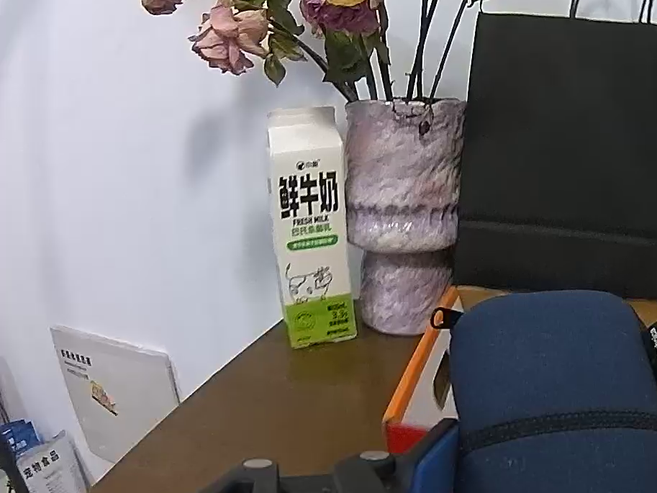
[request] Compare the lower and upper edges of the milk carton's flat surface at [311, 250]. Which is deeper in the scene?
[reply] the lower edge
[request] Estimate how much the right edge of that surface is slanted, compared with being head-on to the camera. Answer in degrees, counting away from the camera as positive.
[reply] 8
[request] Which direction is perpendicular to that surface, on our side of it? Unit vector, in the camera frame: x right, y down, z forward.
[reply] (0.17, 0.23, -0.96)
